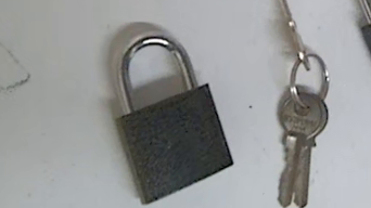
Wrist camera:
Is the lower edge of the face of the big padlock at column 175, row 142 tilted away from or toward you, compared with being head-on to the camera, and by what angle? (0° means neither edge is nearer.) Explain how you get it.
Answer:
Normal (right, down, forward): [0.33, -0.10, -0.94]
Result: 4 degrees toward me
